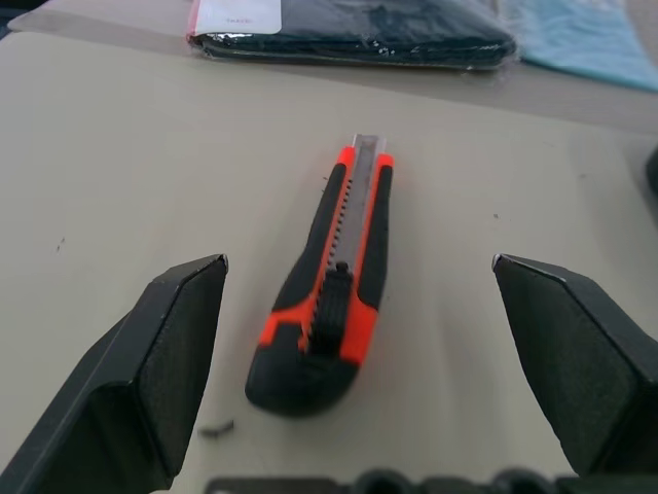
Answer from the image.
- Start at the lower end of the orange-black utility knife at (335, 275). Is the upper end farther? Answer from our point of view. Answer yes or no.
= Yes.
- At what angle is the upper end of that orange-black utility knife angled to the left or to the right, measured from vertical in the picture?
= 18 degrees right.
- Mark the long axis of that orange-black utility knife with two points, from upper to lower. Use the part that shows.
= (379, 137) and (289, 418)
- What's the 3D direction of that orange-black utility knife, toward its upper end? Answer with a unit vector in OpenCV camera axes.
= (0.25, -0.72, 0.65)
